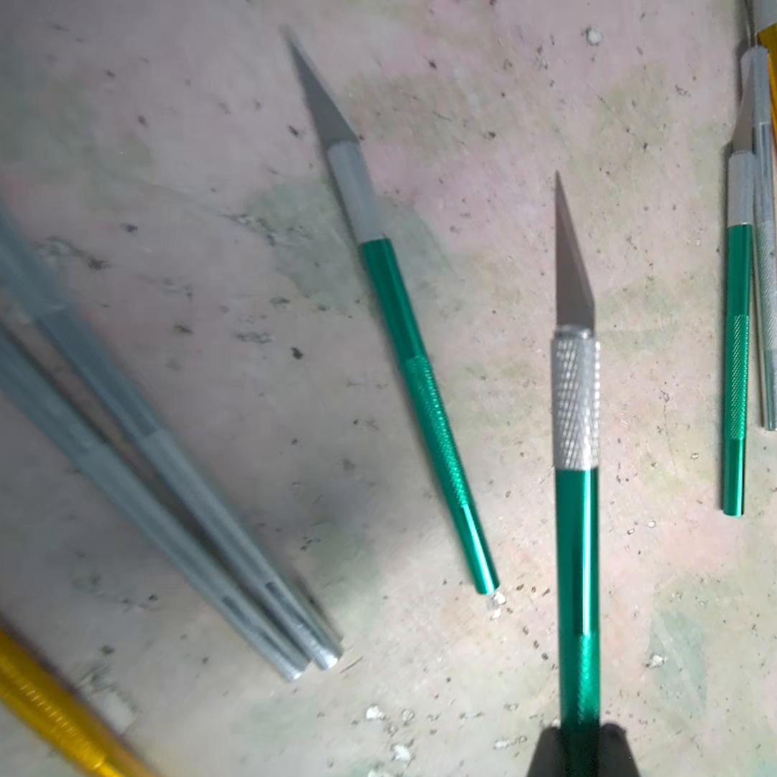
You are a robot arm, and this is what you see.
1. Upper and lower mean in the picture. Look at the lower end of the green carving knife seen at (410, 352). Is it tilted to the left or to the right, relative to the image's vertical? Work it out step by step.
Ends: lower (490, 592); upper (300, 29)
Result: right
